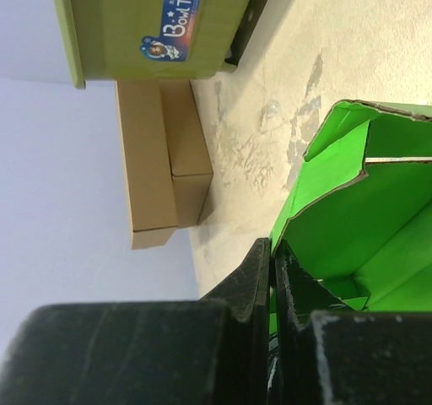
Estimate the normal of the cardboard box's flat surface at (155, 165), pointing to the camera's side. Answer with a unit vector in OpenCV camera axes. x=0.29, y=-0.27, z=-0.92
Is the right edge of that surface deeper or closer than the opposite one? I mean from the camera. deeper
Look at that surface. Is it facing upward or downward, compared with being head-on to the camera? up
